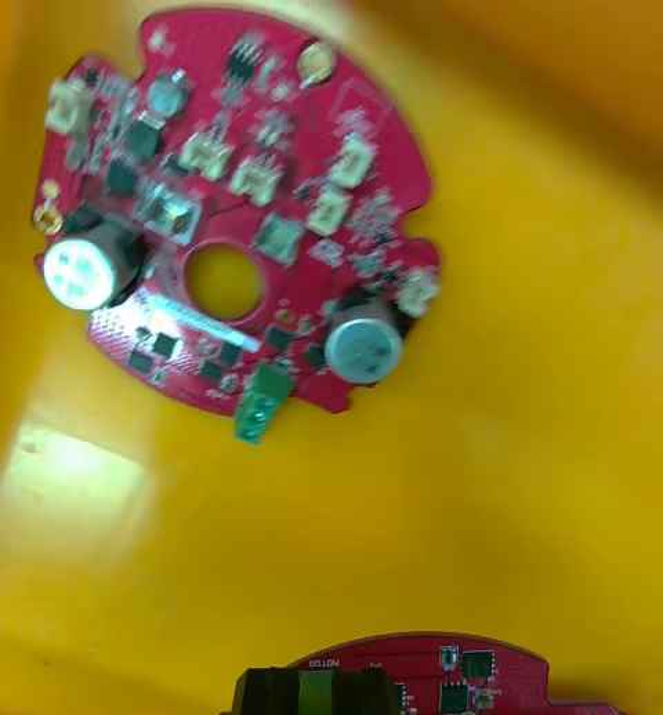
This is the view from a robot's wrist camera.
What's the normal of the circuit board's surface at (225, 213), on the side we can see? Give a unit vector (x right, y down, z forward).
[-0.04, 0.45, -0.89]
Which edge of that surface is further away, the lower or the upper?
Lower.
